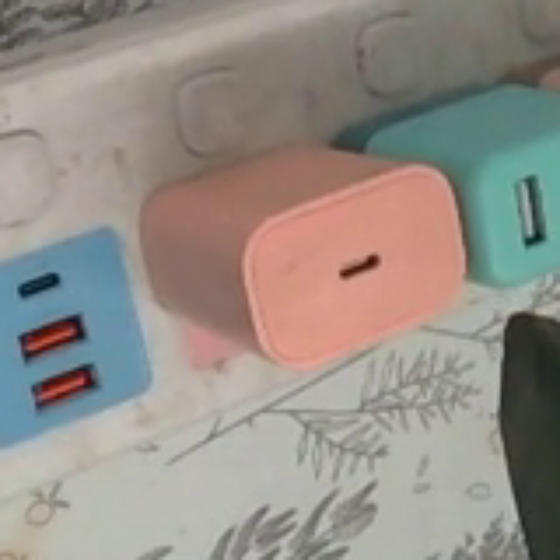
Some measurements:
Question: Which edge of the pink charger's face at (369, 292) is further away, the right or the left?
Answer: the right edge

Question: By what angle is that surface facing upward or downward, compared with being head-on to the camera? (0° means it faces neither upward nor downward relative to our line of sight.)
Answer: 13° downward

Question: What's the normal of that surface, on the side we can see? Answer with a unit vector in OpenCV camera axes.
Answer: x=0.49, y=0.18, z=-0.85

